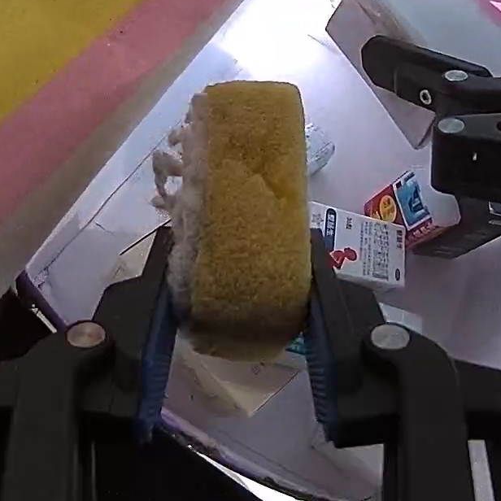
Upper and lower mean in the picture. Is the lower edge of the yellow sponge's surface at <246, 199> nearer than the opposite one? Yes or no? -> yes
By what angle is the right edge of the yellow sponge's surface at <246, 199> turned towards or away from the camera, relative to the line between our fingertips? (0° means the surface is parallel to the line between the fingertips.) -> 1 degree towards
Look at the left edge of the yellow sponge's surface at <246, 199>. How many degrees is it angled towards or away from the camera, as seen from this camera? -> 1 degree towards
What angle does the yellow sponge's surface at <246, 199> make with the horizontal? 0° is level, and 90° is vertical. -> 18 degrees
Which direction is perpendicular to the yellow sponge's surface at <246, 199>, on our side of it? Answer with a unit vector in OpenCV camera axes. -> [0.02, -0.33, -0.94]
